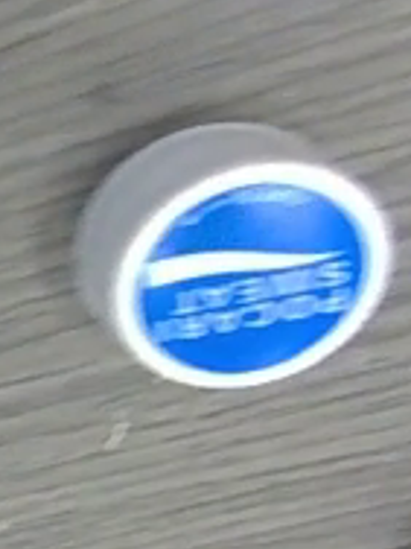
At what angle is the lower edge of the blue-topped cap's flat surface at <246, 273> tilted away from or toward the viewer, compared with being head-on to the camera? 22° away from the viewer
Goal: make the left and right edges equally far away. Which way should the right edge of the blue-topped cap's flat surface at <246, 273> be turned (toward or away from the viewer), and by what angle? turn it 20° toward the viewer
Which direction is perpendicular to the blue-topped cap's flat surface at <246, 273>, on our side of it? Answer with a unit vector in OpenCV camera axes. (0.31, 0.35, -0.88)
